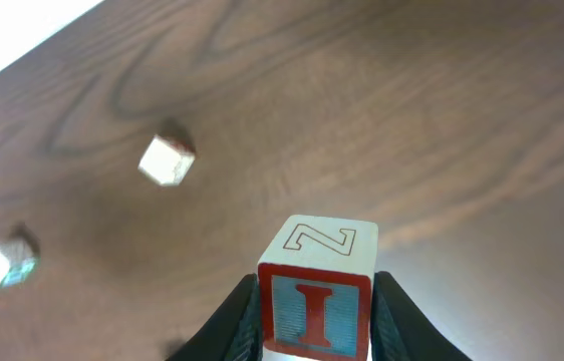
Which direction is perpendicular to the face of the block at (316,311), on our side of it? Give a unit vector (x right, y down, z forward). x=-0.30, y=0.28, z=-0.91
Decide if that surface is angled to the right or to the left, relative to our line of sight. left
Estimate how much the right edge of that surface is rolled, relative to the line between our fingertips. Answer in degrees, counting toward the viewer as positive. 12
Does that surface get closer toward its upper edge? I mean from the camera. yes
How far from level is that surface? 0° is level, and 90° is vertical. 15 deg
